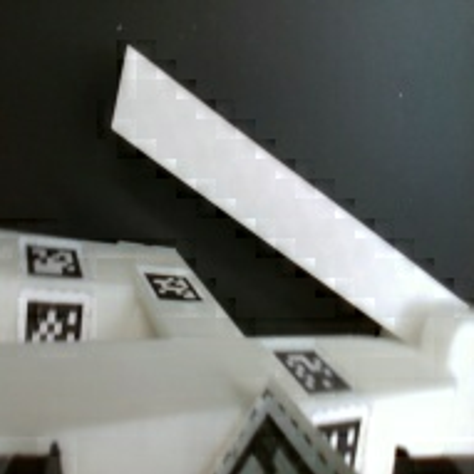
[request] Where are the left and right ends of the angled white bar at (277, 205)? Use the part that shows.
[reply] (120, 88) and (456, 338)
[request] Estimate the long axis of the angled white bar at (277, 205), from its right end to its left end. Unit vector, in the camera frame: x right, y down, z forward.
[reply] [-0.91, -0.37, -0.21]
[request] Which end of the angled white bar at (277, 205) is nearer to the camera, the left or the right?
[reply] the left end
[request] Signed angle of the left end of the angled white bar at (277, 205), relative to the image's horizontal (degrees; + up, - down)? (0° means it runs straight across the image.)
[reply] 37
